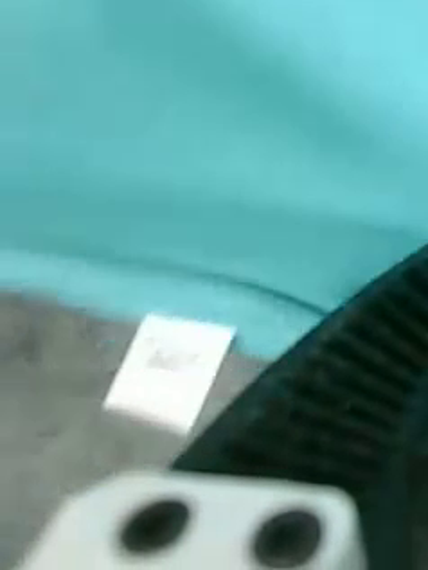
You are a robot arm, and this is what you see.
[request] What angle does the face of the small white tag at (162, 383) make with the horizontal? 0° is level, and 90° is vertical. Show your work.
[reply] Normal (right, down, forward): x=-0.40, y=0.61, z=-0.68
Up: x=-0.37, y=0.58, z=-0.72
Result: 3 deg
